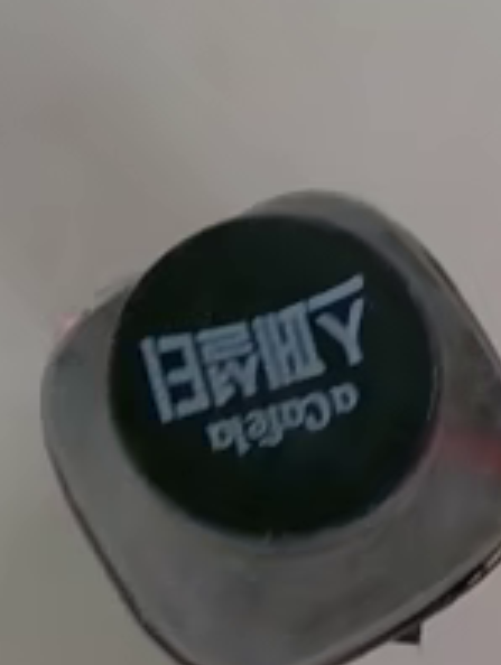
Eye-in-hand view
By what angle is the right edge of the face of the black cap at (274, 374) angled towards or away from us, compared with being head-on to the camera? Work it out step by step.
Normal (right, down, forward): (-0.07, -0.20, -0.98)
Result: 3 degrees towards

